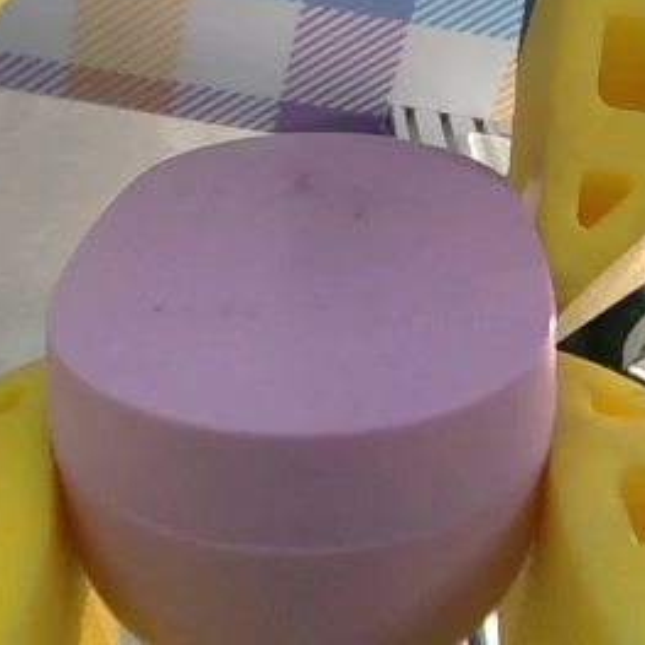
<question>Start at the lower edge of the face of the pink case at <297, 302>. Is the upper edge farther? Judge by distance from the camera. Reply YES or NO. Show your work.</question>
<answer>Normal (right, down, forward): [0.01, -0.78, -0.62]
Result: YES</answer>
